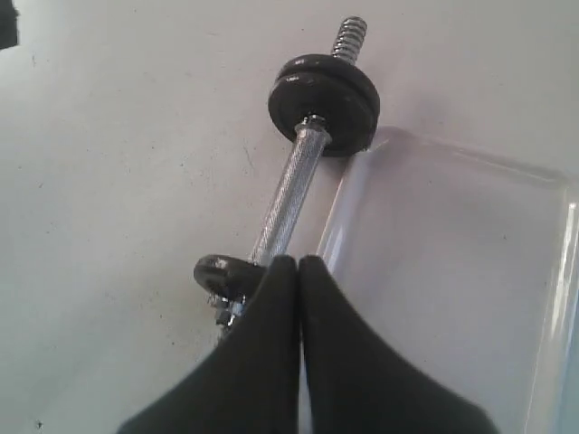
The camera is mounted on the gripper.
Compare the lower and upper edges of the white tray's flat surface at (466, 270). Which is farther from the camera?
the upper edge
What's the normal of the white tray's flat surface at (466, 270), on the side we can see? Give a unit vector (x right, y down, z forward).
(-0.08, -0.35, -0.93)
